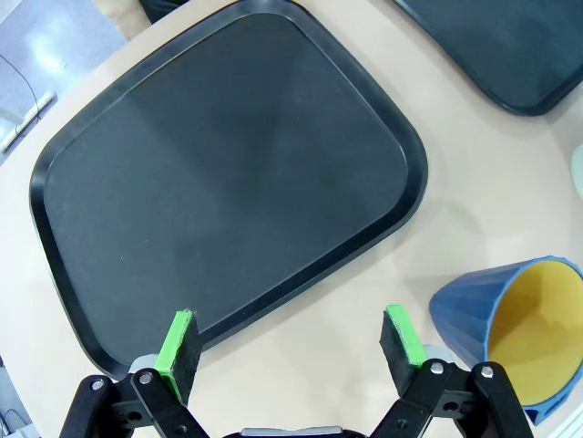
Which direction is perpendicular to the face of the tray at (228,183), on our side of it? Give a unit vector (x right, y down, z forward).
[-0.11, -0.14, -0.98]
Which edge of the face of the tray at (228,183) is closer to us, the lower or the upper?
lower
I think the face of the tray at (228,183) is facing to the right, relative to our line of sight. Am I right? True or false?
false
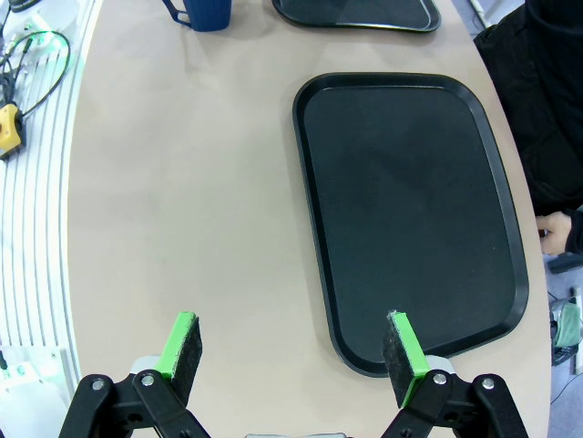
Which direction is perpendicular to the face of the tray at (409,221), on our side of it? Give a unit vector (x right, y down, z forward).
[0.09, -0.21, -0.97]
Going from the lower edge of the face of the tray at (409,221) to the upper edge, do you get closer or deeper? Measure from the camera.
deeper
